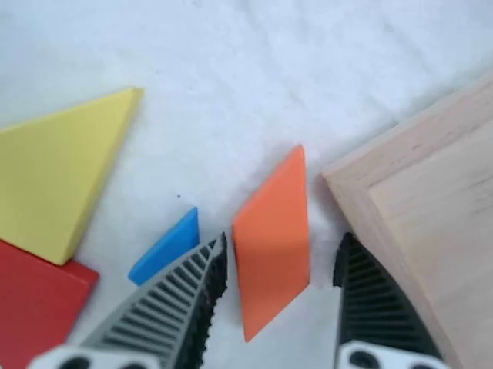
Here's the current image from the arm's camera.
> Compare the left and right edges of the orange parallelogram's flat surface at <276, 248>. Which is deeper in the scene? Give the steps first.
Normal (right, down, forward): x=0.14, y=0.29, z=-0.95
Result: right
